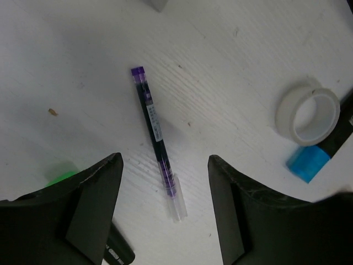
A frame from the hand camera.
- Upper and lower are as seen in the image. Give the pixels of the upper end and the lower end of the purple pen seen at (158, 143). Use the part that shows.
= (136, 67) and (181, 220)
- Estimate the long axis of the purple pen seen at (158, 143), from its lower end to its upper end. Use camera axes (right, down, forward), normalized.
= (-0.23, -0.90, -0.37)
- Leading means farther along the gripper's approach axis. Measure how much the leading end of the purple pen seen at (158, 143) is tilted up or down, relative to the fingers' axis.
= 62° up
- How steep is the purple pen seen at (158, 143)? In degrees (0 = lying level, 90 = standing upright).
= 3°
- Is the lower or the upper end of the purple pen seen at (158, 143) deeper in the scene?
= Lower
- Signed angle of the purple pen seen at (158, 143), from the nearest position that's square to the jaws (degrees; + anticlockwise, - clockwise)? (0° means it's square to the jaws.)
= 15
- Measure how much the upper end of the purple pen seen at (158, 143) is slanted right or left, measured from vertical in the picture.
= 16° left
